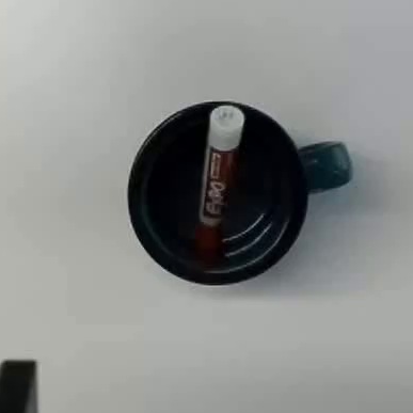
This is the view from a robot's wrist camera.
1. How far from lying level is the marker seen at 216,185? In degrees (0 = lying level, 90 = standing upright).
44 degrees
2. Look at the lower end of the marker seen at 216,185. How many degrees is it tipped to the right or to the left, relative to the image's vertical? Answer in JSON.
{"direction": "left", "degrees": 9}
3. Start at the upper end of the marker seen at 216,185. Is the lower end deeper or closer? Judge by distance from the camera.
deeper
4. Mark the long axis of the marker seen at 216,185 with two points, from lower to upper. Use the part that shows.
204,262 and 228,104
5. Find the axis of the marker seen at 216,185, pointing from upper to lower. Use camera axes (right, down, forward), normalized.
x=-0.09, y=0.64, z=0.76
